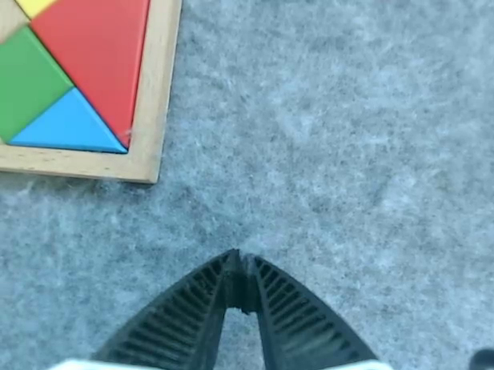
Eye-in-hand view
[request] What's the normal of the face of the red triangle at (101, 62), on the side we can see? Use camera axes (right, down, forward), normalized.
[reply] x=-0.09, y=-0.16, z=-0.98
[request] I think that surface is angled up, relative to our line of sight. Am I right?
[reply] yes
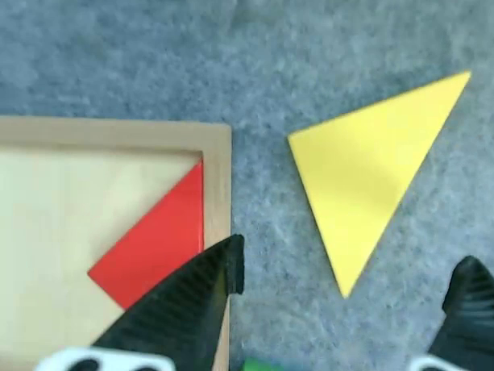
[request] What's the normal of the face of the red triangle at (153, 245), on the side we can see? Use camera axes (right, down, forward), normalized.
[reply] x=-0.11, y=0.16, z=-0.98
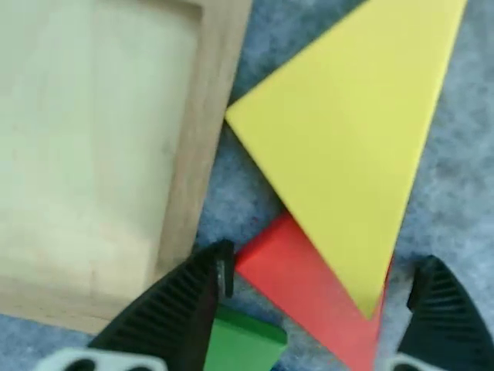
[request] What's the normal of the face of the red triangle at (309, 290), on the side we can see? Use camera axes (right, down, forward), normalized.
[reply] x=-0.08, y=0.40, z=-0.91
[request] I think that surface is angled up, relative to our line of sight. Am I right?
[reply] no
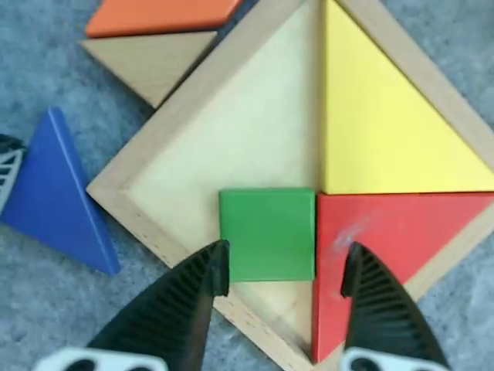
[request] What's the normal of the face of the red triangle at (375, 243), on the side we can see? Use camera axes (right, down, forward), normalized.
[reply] x=0.04, y=0.16, z=-0.99
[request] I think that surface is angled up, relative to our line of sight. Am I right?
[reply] no
